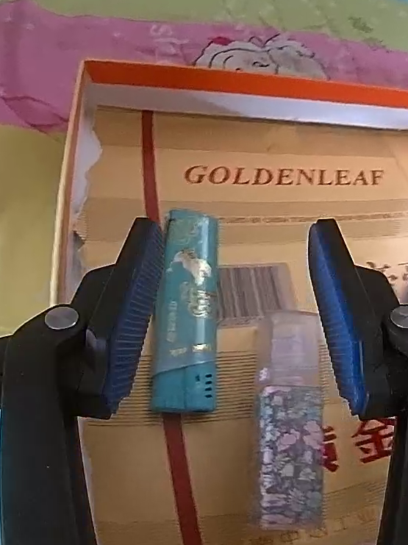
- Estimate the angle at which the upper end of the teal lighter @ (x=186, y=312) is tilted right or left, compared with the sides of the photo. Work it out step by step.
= Ends: upper (x=194, y=210); lower (x=180, y=413)
Result: right by 4 deg
